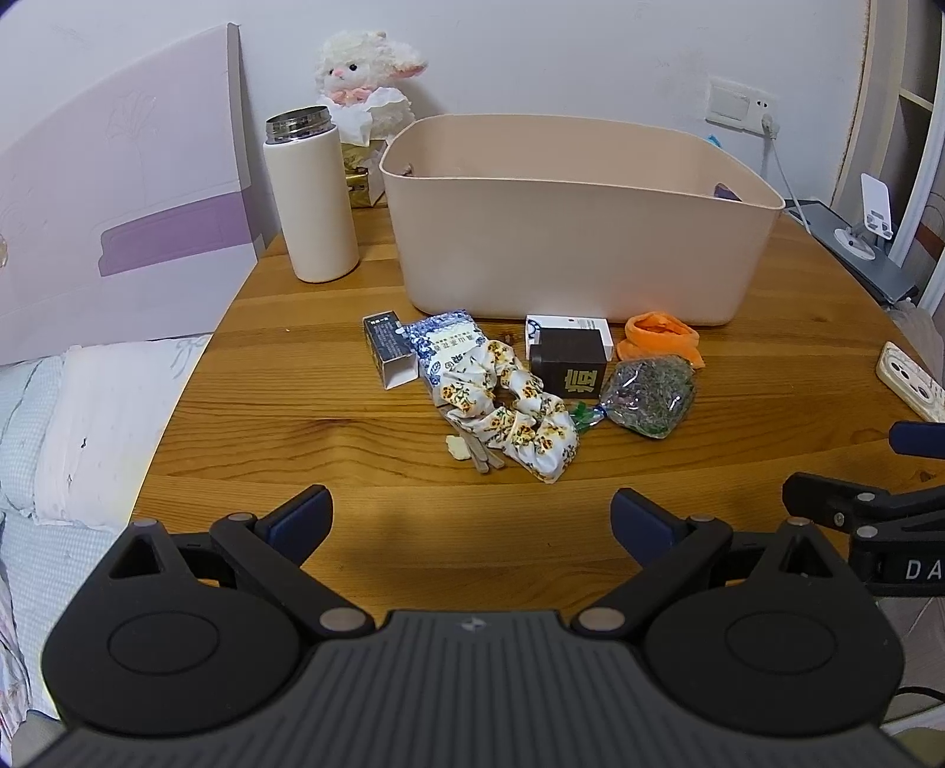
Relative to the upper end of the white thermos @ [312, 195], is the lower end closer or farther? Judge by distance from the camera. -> farther
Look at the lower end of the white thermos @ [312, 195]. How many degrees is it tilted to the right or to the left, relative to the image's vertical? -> 13 deg to the right
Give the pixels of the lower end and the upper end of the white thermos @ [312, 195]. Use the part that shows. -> [333, 280] and [295, 109]
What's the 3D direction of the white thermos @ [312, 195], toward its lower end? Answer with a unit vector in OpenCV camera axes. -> [0.04, 0.69, 0.73]
